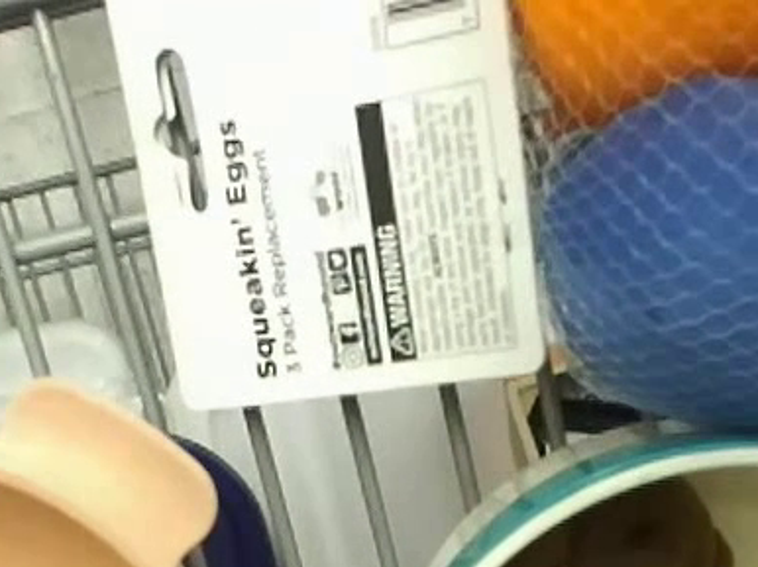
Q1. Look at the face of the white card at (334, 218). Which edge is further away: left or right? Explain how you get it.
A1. Normal (right, down, forward): [-0.39, 0.06, -0.92]
Result: left

